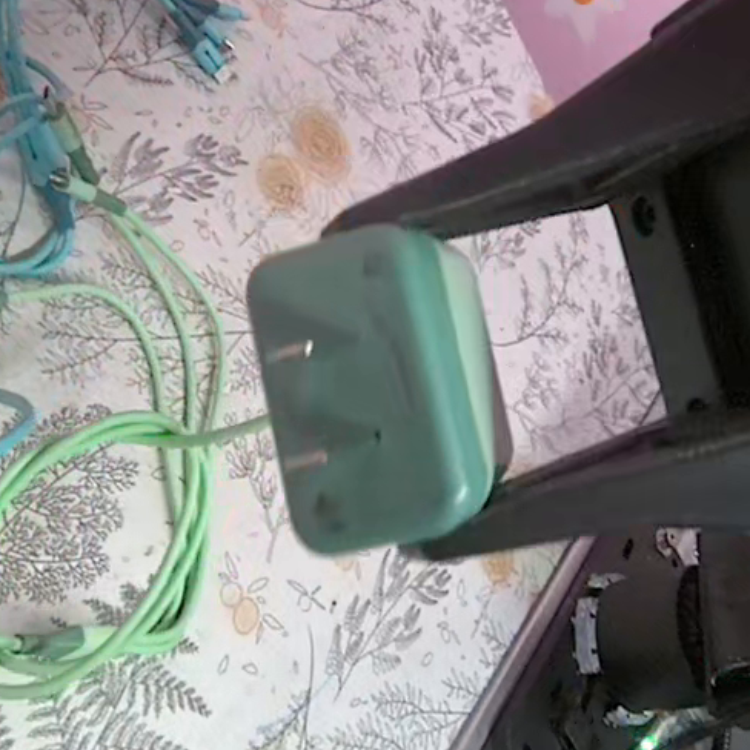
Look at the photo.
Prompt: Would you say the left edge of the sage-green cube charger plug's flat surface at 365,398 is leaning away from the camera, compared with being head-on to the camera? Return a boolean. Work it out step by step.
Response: Normal (right, down, forward): [-0.33, 0.06, -0.94]
Result: true

